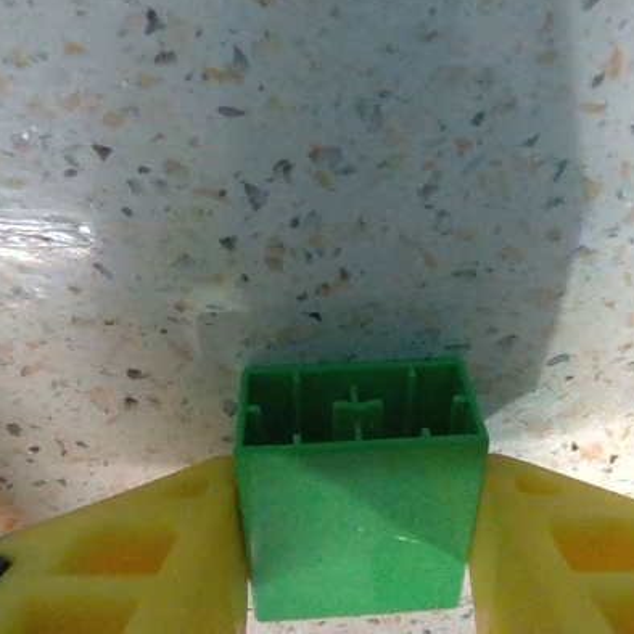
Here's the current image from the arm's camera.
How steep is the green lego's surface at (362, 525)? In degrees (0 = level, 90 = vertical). 6 degrees.
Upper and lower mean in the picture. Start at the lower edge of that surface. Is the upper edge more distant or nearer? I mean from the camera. Nearer.
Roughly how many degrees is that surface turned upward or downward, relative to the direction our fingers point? Downward by 1 degree.
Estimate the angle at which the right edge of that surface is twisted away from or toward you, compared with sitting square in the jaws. Away from me by 3 degrees.
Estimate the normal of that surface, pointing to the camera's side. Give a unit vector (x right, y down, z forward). x=0.00, y=0.54, z=-0.84
